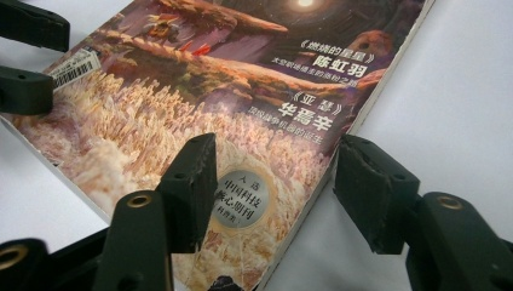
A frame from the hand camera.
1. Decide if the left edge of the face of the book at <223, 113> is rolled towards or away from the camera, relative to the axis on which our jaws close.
away
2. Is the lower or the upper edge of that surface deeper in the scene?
upper
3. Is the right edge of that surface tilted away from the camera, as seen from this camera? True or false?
false
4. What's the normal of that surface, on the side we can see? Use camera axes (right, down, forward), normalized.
[-0.17, -0.47, -0.86]
